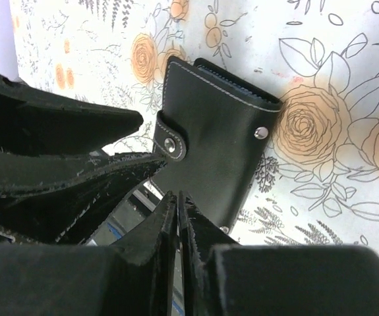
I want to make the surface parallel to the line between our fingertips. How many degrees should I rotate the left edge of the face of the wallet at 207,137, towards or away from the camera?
turn it towards the camera by 49 degrees
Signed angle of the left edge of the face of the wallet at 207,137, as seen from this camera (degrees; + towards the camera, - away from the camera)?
-45
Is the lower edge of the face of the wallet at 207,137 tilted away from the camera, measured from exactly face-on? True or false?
true
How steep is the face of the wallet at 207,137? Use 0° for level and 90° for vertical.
4 degrees
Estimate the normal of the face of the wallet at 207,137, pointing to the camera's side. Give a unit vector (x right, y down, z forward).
(-0.73, 0.25, -0.63)
